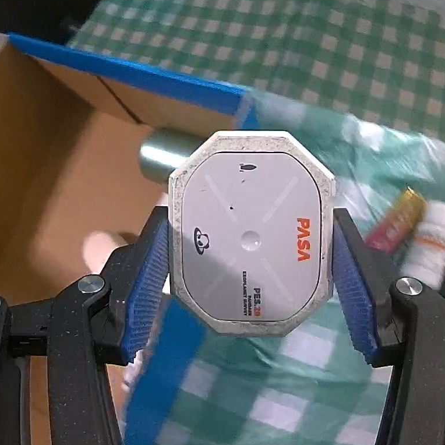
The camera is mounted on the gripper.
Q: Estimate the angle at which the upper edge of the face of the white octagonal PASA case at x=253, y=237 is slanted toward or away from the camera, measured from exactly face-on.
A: Toward by 4 degrees
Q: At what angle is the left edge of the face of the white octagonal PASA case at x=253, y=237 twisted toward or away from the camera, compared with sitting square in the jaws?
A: Away by 3 degrees
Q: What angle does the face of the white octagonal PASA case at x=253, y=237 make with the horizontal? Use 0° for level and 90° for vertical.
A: 13 degrees
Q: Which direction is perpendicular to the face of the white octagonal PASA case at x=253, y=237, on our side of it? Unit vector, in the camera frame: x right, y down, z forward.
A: [-0.13, 0.03, -0.99]
